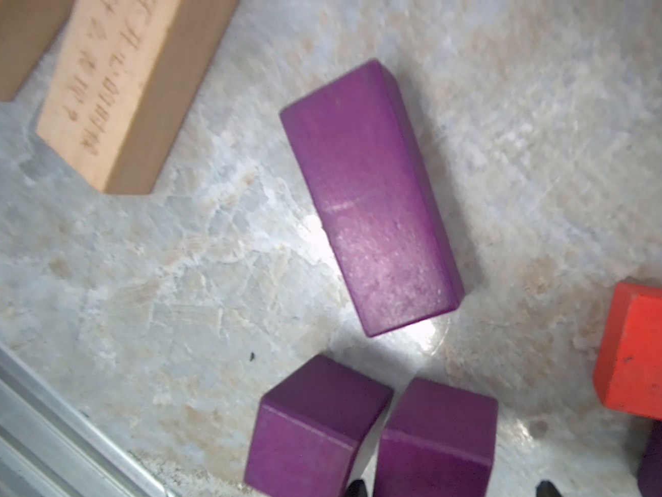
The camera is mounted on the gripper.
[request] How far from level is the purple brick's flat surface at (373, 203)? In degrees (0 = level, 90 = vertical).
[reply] 2°.
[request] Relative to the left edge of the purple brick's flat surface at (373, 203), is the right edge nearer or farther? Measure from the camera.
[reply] Nearer.
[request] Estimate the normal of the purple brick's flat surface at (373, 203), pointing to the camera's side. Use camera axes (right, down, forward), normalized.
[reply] x=-0.46, y=0.12, z=-0.88
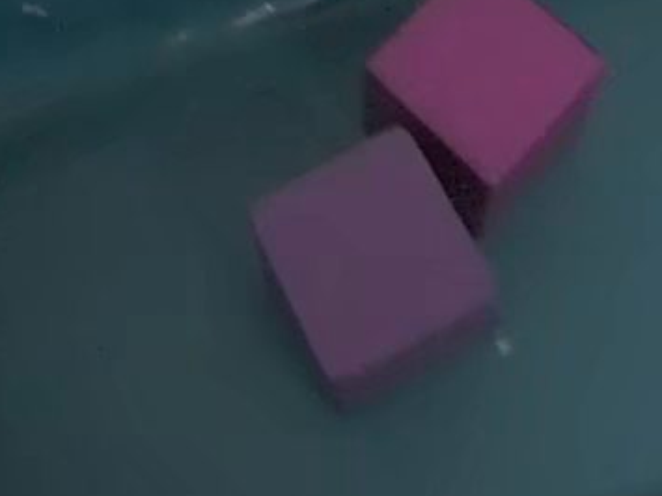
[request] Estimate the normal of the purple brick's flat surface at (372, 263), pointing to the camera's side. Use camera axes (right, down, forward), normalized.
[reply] x=-0.04, y=-0.24, z=-0.97
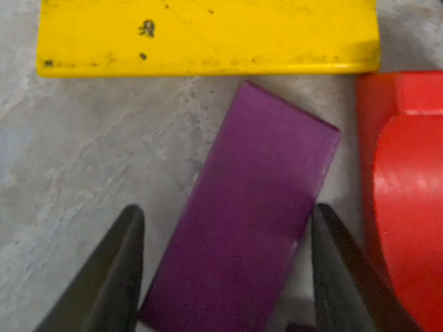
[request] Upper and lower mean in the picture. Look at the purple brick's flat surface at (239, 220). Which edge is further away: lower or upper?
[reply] The lower edge.
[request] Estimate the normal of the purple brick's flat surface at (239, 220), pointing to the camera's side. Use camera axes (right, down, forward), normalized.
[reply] x=-0.03, y=0.20, z=-0.98
